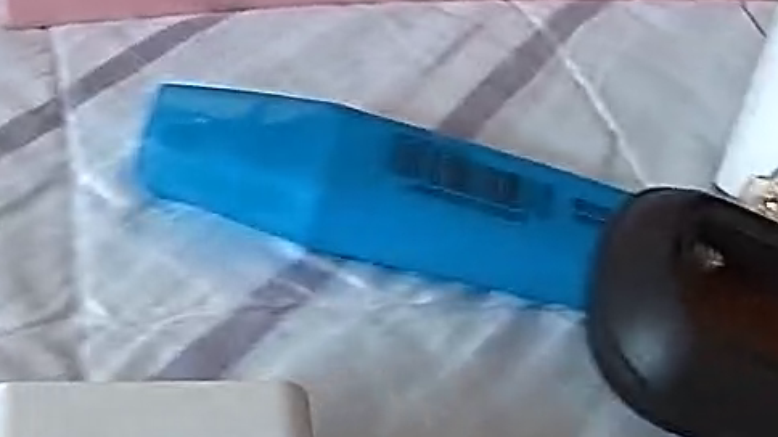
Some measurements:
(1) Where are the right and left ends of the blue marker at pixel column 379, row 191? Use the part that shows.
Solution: column 610, row 259 and column 145, row 129
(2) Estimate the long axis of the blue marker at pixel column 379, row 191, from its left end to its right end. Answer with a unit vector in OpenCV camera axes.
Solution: x=0.96, y=0.27, z=0.06
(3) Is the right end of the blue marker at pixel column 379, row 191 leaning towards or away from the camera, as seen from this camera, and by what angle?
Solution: 2 degrees away.
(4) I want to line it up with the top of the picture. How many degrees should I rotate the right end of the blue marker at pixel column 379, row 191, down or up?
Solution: Turn it 16 degrees up.
